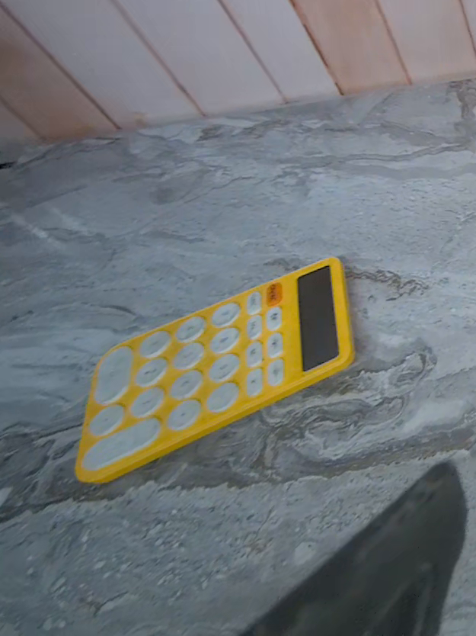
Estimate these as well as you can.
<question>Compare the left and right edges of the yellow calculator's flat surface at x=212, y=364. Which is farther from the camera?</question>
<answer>The left edge</answer>
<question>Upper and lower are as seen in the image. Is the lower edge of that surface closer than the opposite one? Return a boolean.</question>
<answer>True</answer>
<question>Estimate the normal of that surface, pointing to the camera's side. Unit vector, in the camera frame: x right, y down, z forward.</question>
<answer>x=-0.55, y=-0.50, z=-0.66</answer>
